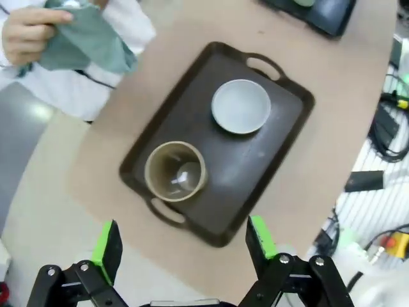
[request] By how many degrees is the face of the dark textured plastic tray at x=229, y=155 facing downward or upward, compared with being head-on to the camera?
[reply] Up by 9°
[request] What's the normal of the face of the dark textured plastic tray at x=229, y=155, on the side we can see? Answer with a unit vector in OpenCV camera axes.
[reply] [-0.11, -0.15, -0.98]
